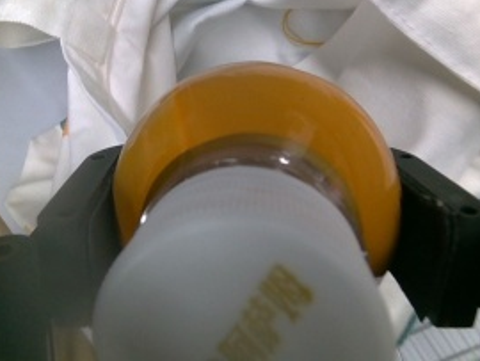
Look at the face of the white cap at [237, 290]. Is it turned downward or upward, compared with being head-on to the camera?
downward
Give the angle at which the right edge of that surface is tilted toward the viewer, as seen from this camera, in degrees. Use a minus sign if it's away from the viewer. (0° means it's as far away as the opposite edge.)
1
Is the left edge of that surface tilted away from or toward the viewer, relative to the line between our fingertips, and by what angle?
5 degrees away from the viewer
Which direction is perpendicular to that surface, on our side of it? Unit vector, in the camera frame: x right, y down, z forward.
(0.00, 0.11, -0.99)
